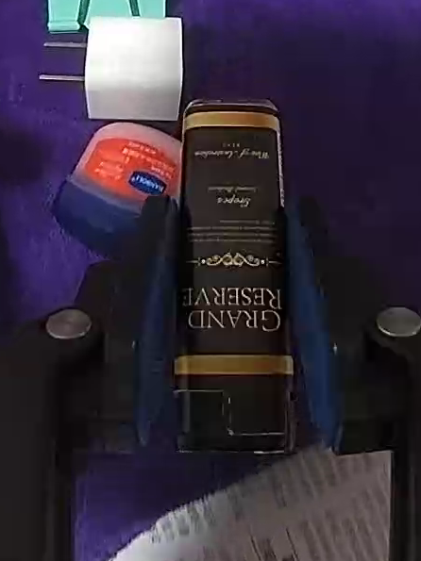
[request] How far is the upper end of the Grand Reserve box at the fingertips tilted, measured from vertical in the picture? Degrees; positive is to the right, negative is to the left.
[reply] -1
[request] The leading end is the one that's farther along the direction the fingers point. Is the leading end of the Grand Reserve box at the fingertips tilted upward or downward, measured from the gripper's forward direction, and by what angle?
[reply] upward by 40 degrees
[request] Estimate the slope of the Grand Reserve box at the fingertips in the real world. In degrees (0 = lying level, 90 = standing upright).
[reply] 1 degree
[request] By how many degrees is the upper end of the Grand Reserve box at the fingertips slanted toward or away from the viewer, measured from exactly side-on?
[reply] away from the viewer by 15 degrees
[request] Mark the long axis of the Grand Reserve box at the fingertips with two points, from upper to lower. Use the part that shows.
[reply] [234, 101] and [237, 455]
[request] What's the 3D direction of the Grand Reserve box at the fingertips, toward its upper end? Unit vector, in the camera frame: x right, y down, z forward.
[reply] x=0.01, y=-0.97, z=0.23
